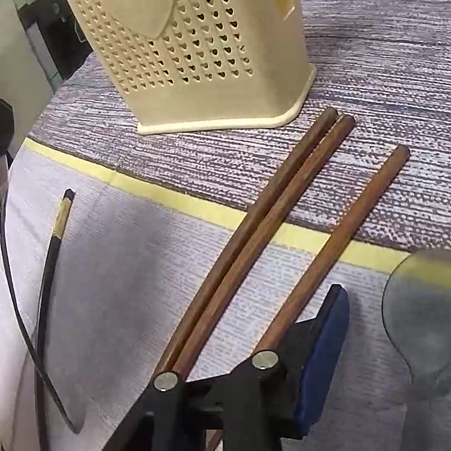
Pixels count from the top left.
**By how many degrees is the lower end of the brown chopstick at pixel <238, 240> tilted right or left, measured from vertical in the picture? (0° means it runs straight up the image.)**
Left by 33°

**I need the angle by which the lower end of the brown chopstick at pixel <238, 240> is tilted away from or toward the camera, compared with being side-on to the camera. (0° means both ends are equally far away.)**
Toward by 15°

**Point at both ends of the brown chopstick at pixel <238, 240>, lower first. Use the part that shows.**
<159, 379> and <335, 109>

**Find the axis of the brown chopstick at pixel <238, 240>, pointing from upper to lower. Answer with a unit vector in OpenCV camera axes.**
(-0.58, 0.79, -0.22)

